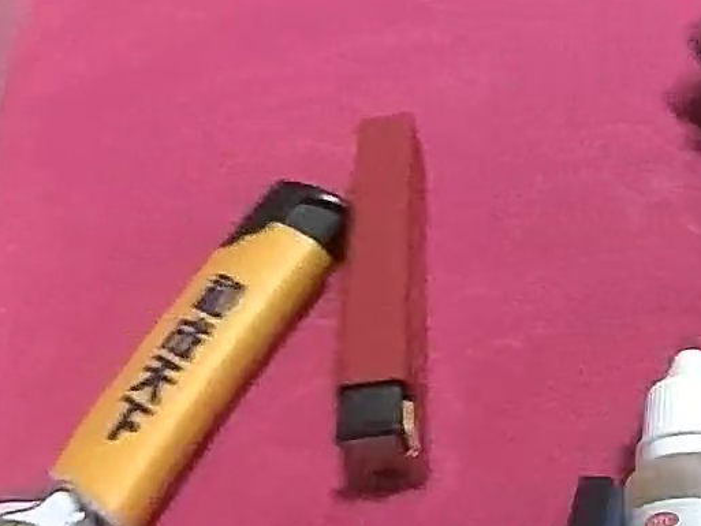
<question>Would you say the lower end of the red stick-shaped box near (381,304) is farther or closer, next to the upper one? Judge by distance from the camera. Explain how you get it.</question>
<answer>Ends: lower (379,495); upper (393,113)
Axis, upper to lower (right, down, forward): x=-0.06, y=0.76, z=-0.65
Result: closer</answer>
